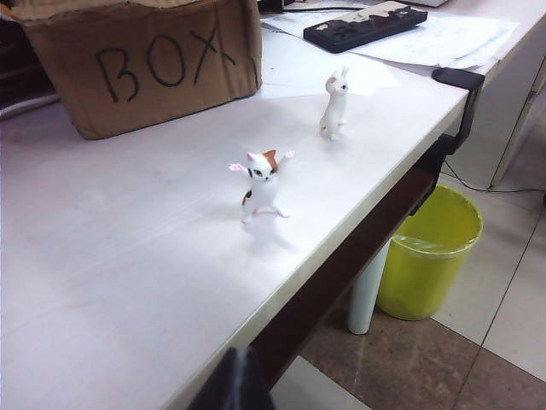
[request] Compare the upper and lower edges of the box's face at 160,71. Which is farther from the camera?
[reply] The lower edge.
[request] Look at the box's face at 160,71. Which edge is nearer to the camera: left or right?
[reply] The left edge.
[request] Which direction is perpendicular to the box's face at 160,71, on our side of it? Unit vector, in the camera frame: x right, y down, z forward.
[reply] x=0.50, y=0.58, z=-0.65
